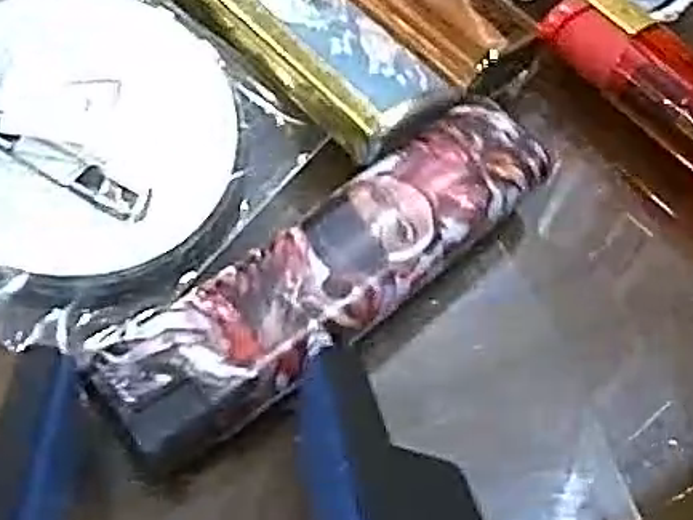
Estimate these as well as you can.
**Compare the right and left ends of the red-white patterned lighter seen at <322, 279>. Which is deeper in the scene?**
Right

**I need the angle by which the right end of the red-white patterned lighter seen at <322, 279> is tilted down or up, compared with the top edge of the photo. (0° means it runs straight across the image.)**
Up by 37 degrees

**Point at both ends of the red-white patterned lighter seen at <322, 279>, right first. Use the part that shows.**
<527, 121> and <112, 430>

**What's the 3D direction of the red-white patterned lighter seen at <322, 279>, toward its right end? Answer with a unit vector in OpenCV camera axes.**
(0.73, -0.54, 0.42)

